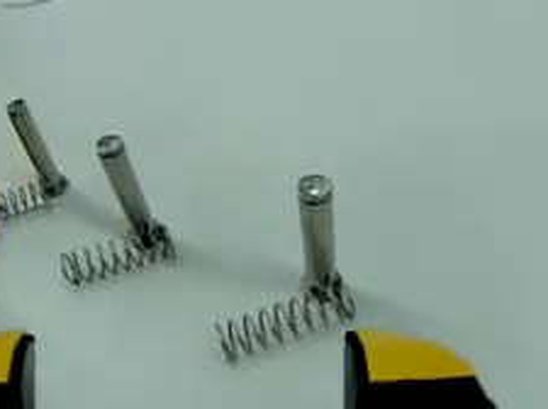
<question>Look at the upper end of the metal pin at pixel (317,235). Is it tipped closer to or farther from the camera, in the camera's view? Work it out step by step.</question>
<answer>Ends: upper (312,174); lower (321,296)
Axis, lower to upper (right, down, forward): [-0.12, -0.67, -0.73]
Result: closer</answer>
